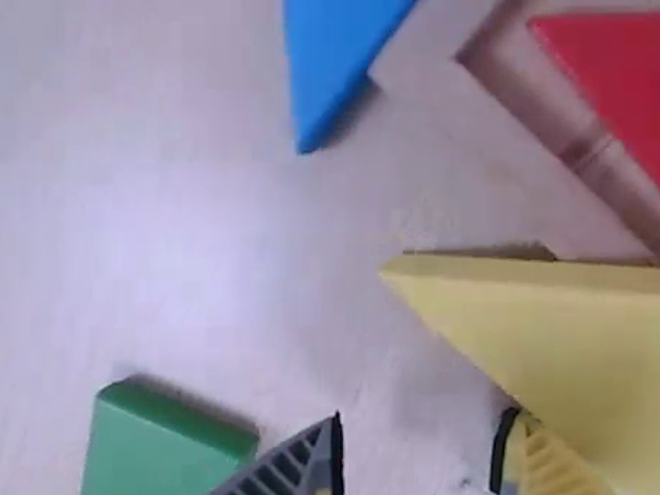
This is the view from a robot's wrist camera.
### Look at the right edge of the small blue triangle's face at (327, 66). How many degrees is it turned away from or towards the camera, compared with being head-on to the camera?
20° towards the camera.

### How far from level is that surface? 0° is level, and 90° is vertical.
2°.

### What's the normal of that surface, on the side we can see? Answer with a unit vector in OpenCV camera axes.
(-0.34, 0.20, -0.92)

